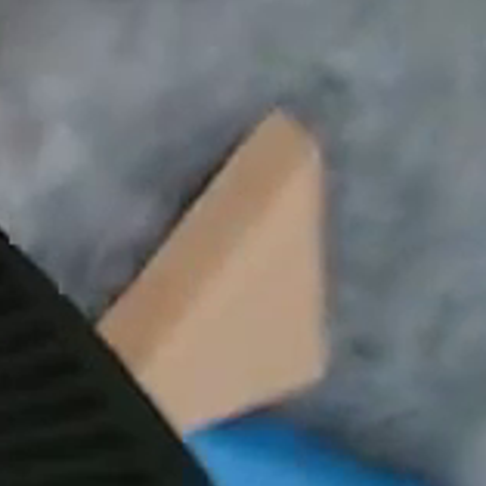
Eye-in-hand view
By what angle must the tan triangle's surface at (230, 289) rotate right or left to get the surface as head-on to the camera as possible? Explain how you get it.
Normal (right, down, forward): (-0.03, 0.46, -0.89)
Result: turn it right by 3 degrees
